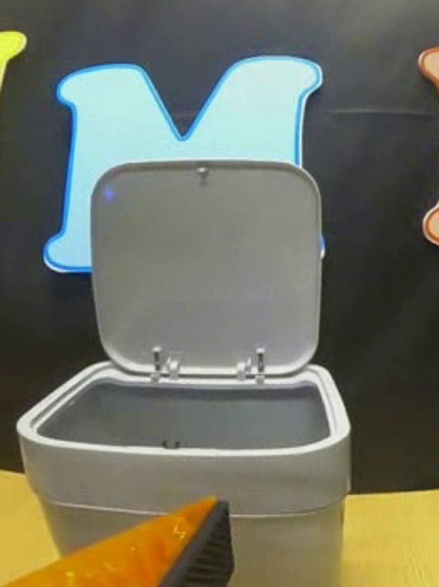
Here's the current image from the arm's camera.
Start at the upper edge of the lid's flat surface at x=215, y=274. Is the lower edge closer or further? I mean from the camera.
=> Further
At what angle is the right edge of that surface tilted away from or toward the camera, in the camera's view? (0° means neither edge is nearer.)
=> Toward the camera by 8 degrees
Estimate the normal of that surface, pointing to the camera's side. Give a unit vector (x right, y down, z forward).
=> x=-0.13, y=0.25, z=-0.96
